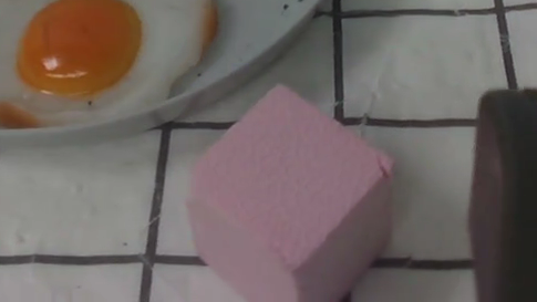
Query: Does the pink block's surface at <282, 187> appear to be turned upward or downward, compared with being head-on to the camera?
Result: Up.
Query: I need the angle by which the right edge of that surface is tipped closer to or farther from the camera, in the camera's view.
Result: 3° closer.
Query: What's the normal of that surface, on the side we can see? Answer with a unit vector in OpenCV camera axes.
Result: [-0.06, -0.56, -0.83]
